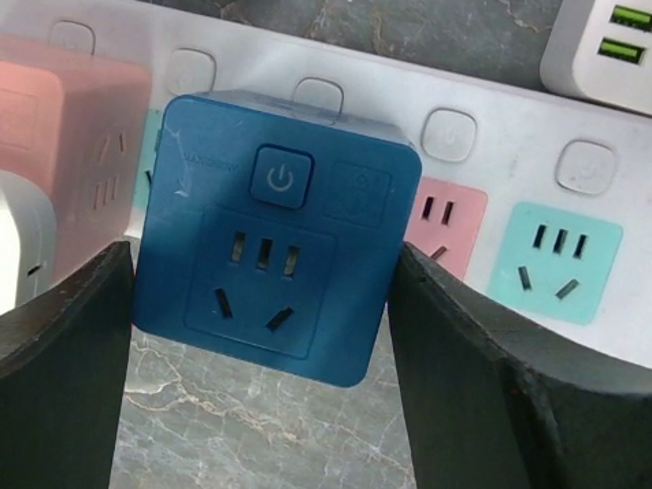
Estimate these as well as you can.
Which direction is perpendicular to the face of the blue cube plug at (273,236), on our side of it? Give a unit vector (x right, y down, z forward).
[-0.03, 0.24, -0.97]
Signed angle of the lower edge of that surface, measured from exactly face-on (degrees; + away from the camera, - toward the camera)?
13
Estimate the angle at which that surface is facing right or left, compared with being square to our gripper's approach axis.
10° left.
